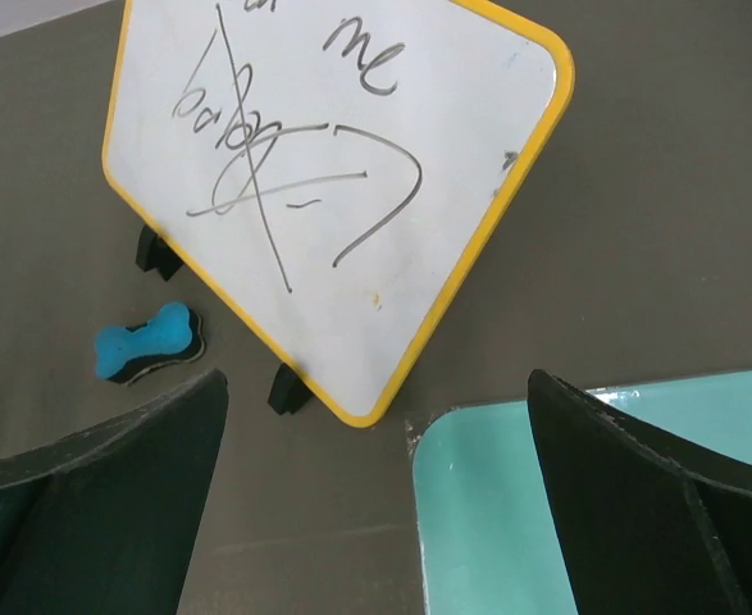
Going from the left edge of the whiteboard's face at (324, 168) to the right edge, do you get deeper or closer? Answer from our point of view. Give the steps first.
Normal (right, down, forward): [-0.59, 0.15, -0.80]
Result: closer

